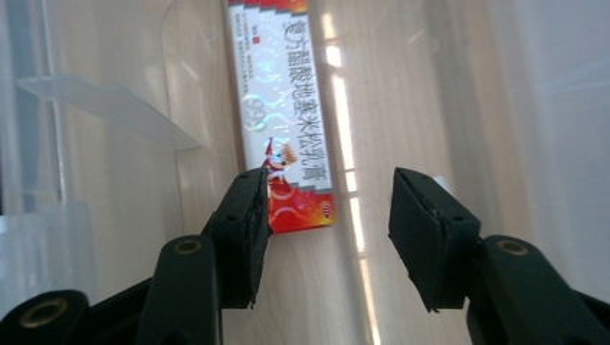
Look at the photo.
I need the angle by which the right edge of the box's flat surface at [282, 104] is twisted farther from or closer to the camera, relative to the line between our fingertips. 3 degrees farther from the camera
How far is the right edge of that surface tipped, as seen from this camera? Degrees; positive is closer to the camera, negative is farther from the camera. 0
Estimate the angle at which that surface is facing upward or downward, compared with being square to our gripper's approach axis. 22 degrees upward
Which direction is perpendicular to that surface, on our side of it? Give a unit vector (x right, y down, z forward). (0.07, -0.06, -1.00)
